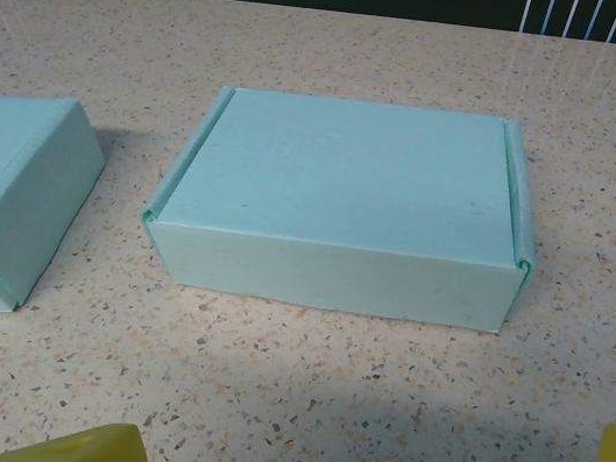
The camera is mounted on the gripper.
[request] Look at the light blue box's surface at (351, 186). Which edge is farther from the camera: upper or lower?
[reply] upper
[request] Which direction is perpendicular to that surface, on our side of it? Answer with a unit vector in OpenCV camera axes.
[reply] [-0.07, -0.69, -0.72]
